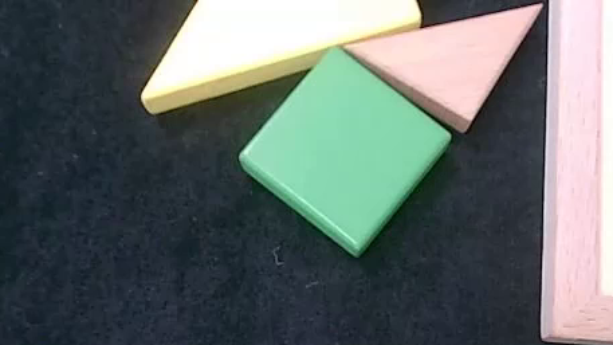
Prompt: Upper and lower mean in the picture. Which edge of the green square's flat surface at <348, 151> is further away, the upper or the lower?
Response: the upper edge

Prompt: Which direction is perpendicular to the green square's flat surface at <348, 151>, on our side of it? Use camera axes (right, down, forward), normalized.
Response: x=-0.01, y=-0.34, z=-0.94

